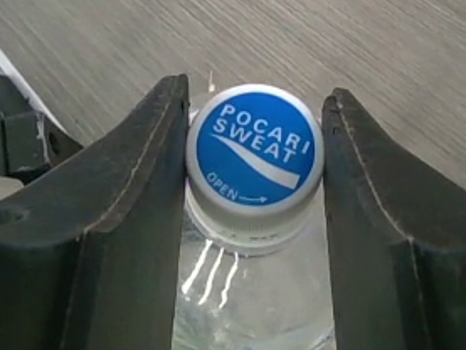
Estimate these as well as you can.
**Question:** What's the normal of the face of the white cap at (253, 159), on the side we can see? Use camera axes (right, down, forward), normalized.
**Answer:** [0.00, -0.27, -0.96]

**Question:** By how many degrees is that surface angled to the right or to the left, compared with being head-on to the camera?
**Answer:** Right by 2°.

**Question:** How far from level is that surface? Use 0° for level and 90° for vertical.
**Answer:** 36°.

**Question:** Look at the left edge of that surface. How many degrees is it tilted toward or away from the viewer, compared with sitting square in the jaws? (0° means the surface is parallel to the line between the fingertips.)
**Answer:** Toward by 3°.

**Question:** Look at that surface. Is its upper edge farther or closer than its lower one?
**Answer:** Farther.

